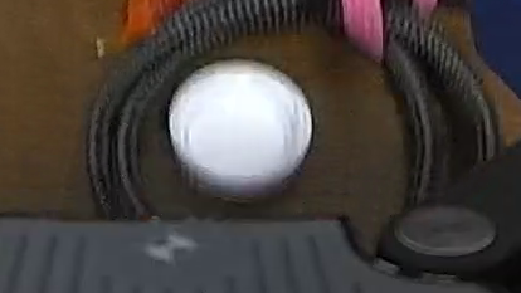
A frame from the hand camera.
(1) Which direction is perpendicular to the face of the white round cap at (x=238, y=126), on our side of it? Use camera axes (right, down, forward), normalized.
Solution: (0.13, -0.43, -0.89)
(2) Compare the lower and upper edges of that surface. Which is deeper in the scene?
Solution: the upper edge
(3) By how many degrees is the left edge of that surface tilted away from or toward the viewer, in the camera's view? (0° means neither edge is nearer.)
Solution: 7 degrees toward the viewer
